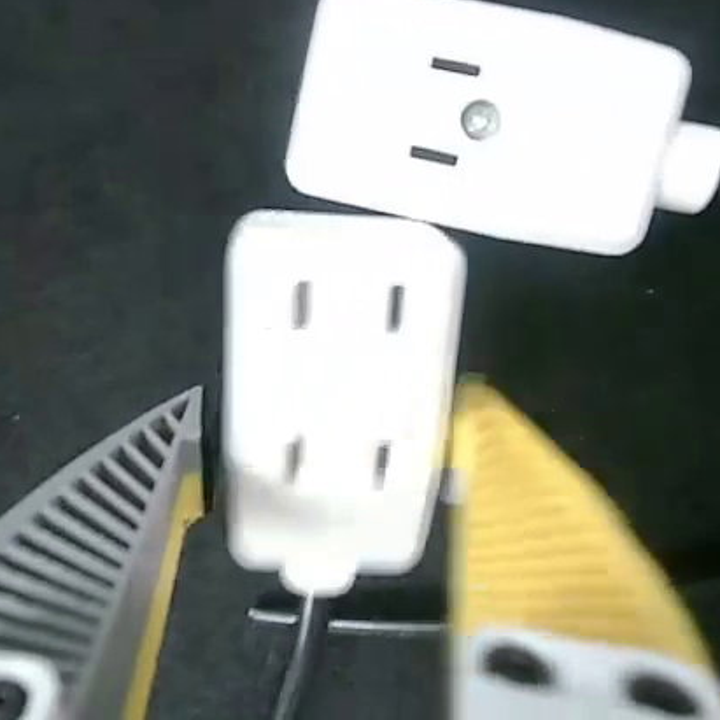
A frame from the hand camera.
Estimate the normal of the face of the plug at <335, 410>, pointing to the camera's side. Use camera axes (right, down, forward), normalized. (0.06, 0.31, -0.95)
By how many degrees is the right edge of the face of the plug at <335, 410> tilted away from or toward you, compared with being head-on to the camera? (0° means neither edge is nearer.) Away by 2°
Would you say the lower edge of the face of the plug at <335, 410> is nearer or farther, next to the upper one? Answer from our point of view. Farther
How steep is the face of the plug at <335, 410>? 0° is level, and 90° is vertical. 6°
